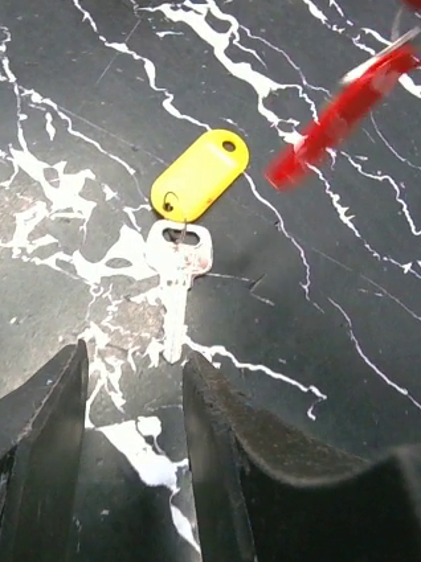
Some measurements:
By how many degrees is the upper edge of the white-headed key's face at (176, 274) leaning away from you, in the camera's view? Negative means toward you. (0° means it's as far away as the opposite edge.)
19
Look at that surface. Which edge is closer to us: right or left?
Left.
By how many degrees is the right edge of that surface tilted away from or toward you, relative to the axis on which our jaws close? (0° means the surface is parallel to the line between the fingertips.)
6° away.
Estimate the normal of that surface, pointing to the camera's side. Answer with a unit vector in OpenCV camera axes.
x=0.22, y=-0.31, z=-0.93
